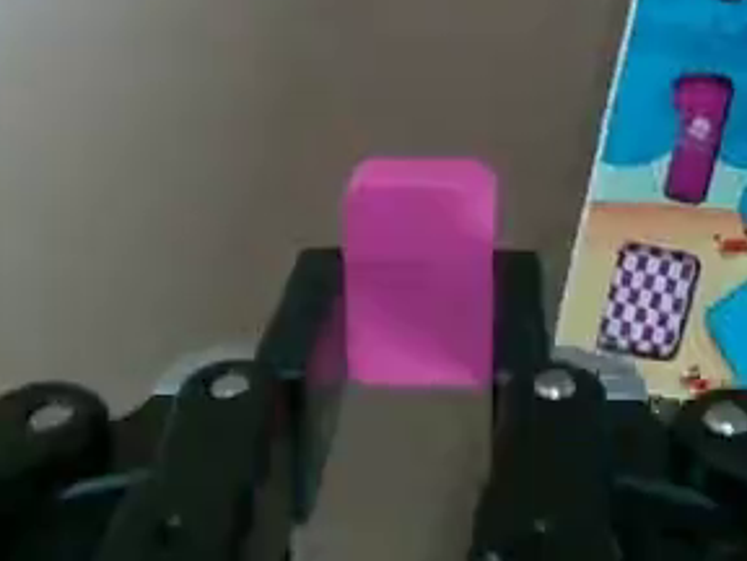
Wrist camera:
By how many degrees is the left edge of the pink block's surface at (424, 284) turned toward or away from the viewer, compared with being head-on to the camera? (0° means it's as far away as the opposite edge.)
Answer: away from the viewer by 3°
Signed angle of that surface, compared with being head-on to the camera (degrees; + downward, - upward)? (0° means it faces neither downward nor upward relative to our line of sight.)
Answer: 21
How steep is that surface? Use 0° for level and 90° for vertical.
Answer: 2°
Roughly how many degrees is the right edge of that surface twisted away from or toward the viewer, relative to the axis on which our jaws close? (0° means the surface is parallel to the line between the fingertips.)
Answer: away from the viewer by 1°
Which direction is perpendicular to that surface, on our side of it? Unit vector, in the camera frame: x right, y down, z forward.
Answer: (-0.09, 0.36, -0.93)
